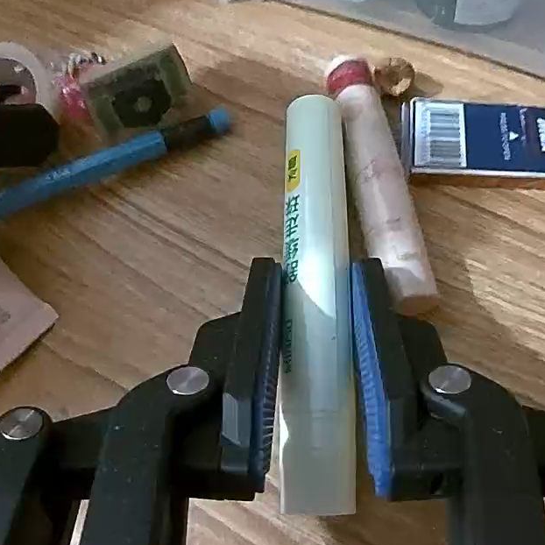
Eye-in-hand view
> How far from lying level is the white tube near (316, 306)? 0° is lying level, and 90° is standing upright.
1°
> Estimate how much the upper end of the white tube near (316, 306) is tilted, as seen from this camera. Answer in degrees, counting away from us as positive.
24
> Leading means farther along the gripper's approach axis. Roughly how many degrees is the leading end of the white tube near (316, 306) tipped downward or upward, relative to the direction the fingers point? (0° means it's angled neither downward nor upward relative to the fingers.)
upward by 38°
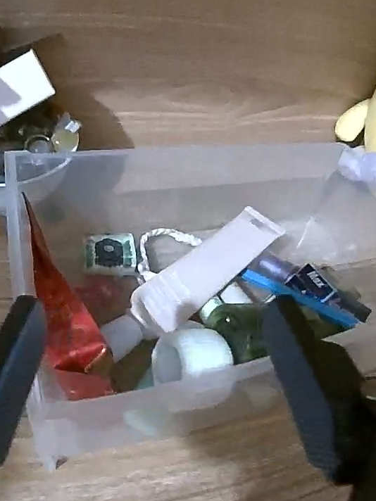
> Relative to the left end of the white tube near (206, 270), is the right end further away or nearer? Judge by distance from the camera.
further away
